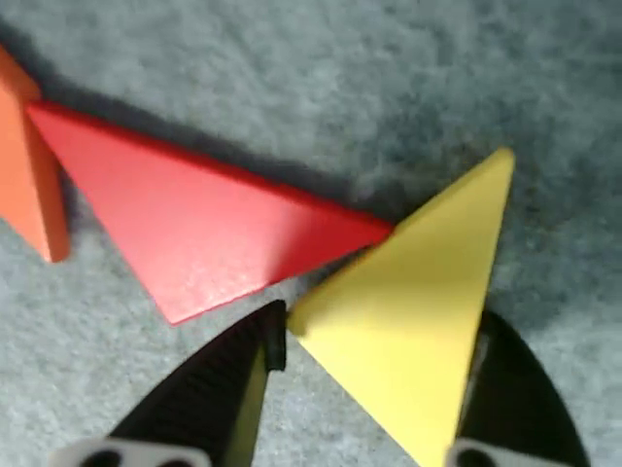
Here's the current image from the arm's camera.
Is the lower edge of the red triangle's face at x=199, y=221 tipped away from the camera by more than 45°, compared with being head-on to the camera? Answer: No
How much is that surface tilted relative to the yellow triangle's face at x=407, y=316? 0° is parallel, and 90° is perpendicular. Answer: 2°
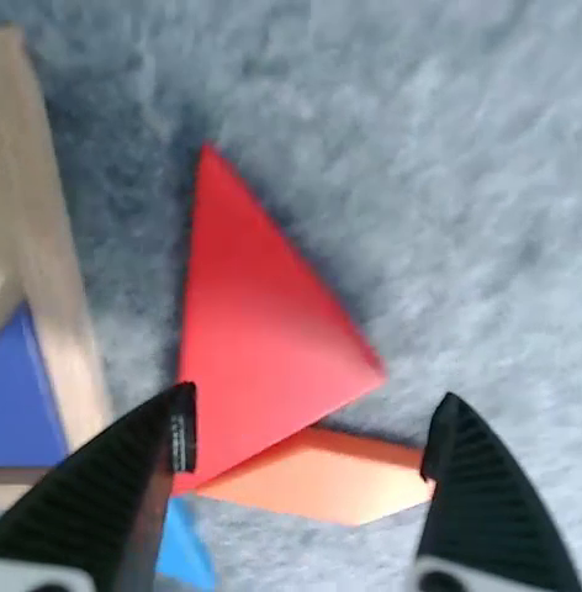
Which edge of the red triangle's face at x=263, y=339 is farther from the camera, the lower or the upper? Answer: Lower
